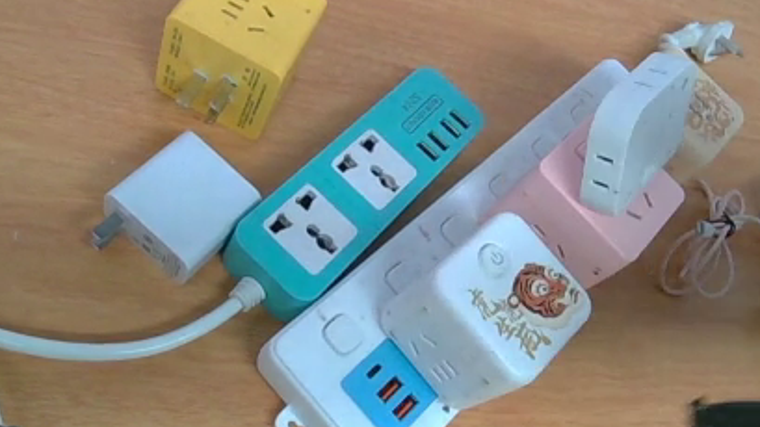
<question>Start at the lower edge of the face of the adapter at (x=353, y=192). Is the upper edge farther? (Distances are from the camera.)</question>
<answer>Yes</answer>
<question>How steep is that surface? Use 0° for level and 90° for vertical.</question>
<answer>0 deg</answer>
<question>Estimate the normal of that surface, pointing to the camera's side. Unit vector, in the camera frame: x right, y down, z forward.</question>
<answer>x=0.36, y=-0.42, z=-0.83</answer>
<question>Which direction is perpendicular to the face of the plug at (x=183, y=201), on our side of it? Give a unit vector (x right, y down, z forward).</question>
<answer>x=0.35, y=-0.42, z=-0.84</answer>
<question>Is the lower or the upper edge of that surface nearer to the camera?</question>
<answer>The lower edge</answer>
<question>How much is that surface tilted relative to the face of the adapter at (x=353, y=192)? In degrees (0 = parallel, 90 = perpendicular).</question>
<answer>1 deg</answer>
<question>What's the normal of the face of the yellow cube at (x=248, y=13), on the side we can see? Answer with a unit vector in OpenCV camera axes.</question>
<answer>x=0.36, y=-0.42, z=-0.83</answer>
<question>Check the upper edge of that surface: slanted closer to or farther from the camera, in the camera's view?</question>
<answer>Farther from the camera</answer>
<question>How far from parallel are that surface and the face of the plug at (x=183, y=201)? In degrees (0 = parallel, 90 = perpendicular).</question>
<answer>1 deg</answer>
